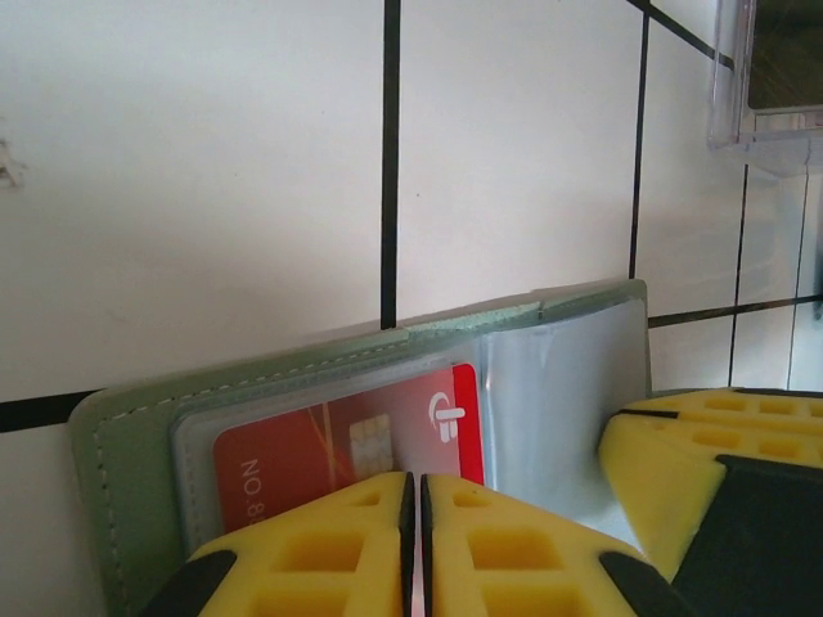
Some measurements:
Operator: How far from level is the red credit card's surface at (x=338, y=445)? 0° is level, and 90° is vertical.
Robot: 6 degrees.
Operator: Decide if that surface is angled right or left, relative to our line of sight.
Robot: Right.
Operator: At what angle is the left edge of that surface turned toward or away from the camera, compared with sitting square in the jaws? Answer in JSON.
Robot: {"direction": "toward", "degrees": 37}
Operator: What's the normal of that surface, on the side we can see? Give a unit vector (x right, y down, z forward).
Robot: [0.60, -0.01, -0.80]
